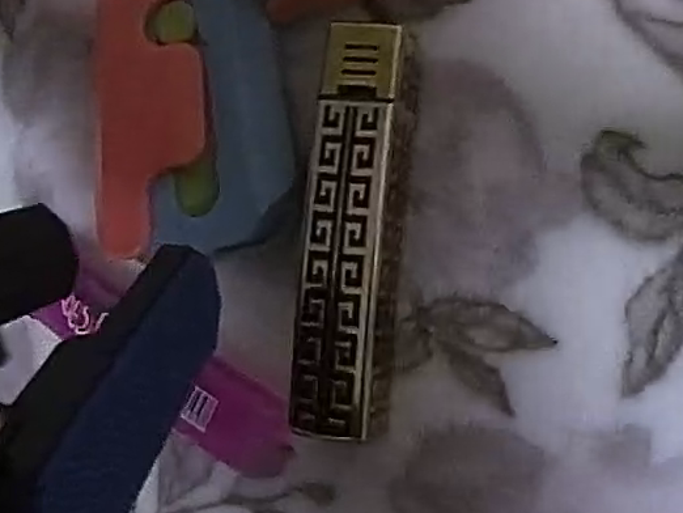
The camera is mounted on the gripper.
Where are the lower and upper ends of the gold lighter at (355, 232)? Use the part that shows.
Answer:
(337, 439) and (379, 23)
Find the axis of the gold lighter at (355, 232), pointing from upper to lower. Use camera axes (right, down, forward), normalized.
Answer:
(-0.11, 0.99, -0.02)
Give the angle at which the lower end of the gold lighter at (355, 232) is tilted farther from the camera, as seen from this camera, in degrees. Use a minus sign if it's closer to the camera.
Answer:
-3
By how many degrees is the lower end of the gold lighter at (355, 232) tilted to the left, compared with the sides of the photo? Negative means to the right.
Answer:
6
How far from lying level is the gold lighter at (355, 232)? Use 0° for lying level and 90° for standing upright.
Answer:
0 degrees.
